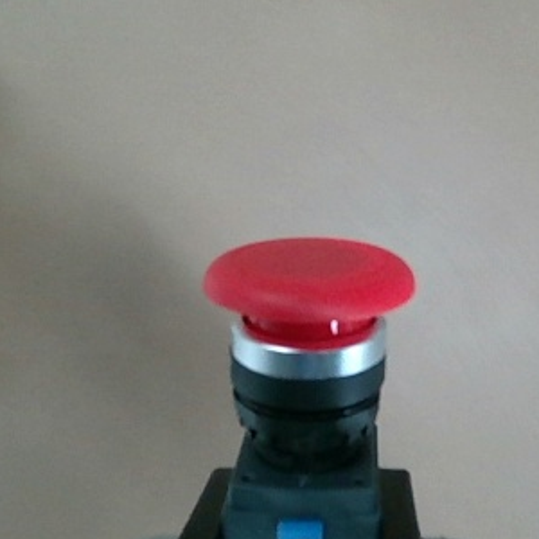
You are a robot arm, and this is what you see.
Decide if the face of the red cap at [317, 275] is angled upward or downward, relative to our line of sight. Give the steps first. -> Normal (right, down, forward): [-0.05, -0.94, -0.34]
Result: up
